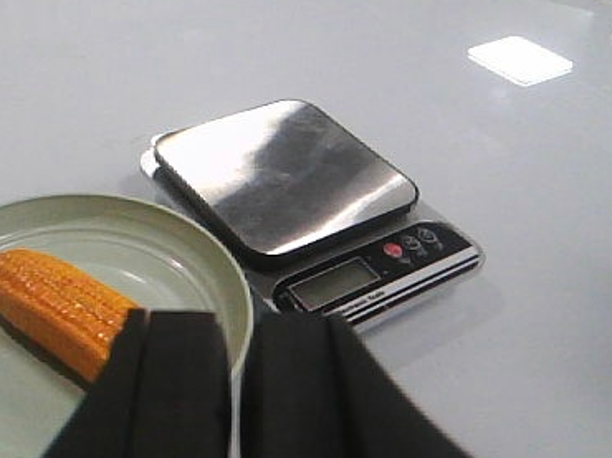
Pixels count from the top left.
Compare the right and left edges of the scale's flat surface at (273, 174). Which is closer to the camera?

Left.

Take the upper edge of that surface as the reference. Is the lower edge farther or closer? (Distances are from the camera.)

Closer.

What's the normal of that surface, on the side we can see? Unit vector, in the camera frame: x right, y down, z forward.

(0.14, -0.77, -0.63)

